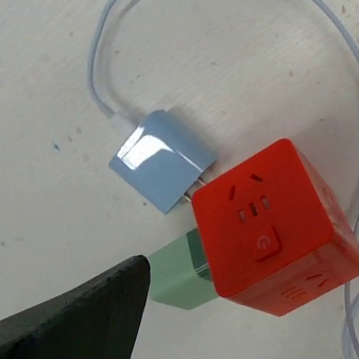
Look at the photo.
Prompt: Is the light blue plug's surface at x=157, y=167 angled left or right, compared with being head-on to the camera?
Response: left

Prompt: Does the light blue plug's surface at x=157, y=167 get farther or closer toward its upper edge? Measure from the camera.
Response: closer

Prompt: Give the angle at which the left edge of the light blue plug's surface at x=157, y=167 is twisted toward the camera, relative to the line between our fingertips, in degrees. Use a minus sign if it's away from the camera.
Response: -3

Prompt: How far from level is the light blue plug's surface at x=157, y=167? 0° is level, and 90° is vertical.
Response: 1°

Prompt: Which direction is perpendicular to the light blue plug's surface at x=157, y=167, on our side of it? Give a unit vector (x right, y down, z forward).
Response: (-0.30, 0.21, -0.93)

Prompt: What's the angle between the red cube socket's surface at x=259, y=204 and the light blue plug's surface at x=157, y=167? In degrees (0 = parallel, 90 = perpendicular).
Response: 41°

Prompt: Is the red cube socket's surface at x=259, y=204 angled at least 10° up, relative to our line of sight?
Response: yes

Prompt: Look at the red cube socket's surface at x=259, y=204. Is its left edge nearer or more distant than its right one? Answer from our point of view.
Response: more distant

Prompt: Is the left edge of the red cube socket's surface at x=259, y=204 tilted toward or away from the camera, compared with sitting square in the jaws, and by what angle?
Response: away by 22°

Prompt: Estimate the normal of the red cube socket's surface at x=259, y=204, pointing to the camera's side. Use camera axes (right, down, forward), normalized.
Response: (-0.58, -0.39, -0.72)

